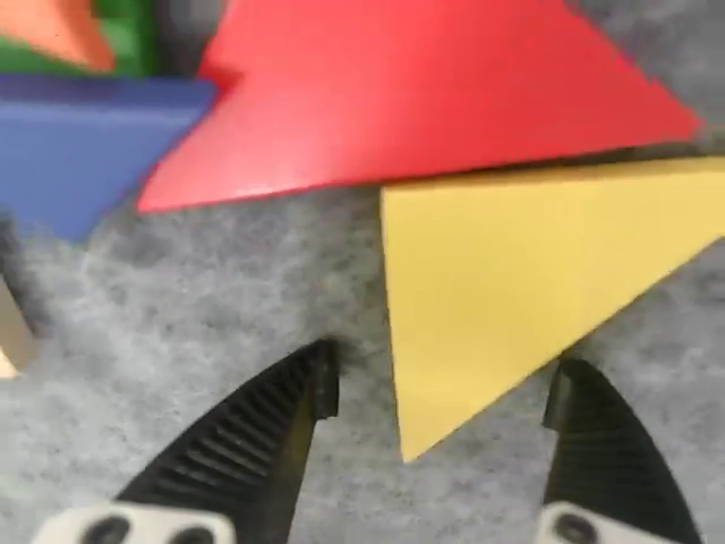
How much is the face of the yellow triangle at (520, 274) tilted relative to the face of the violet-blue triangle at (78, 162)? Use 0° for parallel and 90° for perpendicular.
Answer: 23 deg.
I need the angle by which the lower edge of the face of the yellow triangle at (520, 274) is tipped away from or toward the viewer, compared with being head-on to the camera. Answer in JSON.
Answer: {"direction": "away", "degrees": 31}
